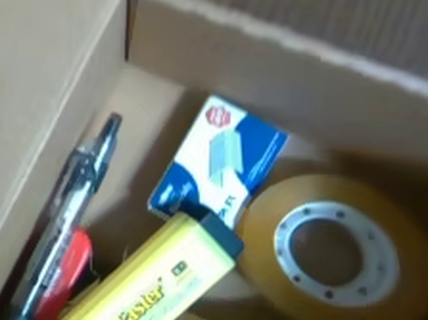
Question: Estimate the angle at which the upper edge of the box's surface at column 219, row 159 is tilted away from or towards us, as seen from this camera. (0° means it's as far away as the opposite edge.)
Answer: Away by 4 degrees.

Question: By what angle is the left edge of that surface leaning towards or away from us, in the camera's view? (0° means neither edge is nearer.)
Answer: Towards by 14 degrees.

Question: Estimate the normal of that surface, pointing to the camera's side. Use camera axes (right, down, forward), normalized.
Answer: x=0.23, y=-0.07, z=-0.97

